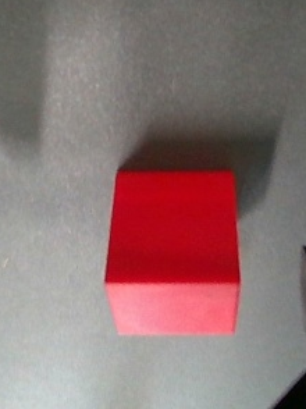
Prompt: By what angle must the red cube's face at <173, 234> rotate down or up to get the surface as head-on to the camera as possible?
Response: Turn it down by 34 degrees.

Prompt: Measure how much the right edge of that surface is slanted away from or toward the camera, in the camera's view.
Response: Toward by 2 degrees.

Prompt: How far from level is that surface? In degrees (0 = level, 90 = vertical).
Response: 89 degrees.

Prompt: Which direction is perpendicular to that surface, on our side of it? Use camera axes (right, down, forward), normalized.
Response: (-0.05, -0.60, -0.80)

